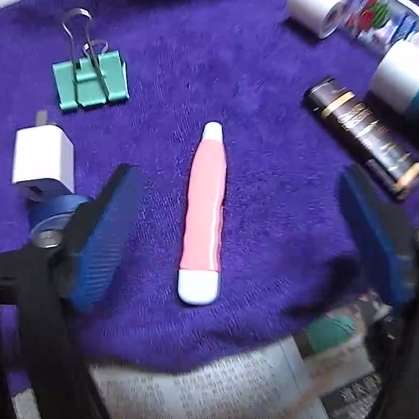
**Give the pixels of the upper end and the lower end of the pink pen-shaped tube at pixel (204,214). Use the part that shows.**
(213,122) and (197,305)

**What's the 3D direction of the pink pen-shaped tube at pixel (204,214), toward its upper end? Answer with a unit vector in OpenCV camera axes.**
[0.08, -0.93, 0.35]

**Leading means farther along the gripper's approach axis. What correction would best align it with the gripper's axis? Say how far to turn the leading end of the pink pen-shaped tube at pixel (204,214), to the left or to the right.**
turn it 3° to the left

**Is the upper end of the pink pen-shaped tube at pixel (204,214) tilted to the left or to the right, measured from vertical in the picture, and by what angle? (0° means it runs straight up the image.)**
5° to the right

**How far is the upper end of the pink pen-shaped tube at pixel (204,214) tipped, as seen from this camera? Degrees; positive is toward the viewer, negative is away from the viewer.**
-21

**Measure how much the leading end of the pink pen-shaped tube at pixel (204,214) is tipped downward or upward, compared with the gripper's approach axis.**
33° upward

